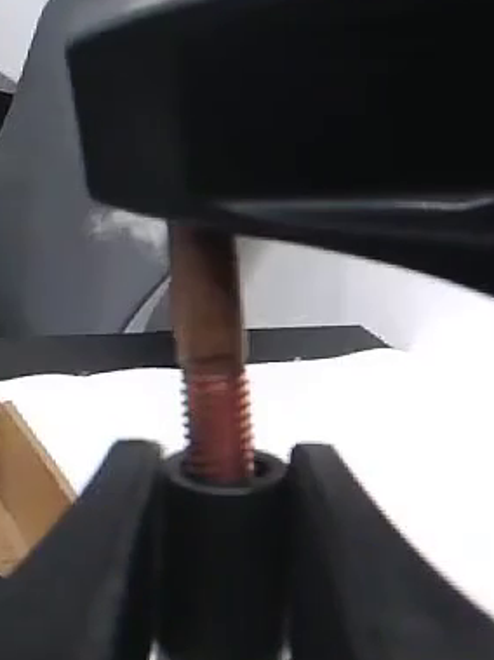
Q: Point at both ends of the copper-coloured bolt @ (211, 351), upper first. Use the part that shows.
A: (199, 222) and (223, 484)
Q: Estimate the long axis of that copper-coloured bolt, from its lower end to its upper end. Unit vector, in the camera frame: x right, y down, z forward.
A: x=-0.09, y=-0.99, z=-0.11
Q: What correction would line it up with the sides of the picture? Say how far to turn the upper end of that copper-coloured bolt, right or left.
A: Turn it right by 5 degrees
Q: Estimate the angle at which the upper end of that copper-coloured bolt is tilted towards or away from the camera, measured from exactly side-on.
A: Towards by 8 degrees
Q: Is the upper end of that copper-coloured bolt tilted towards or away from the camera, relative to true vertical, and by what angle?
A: Away by 16 degrees
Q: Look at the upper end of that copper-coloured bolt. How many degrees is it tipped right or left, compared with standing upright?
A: Left by 26 degrees
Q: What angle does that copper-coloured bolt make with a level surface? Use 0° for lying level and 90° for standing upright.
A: 60 degrees
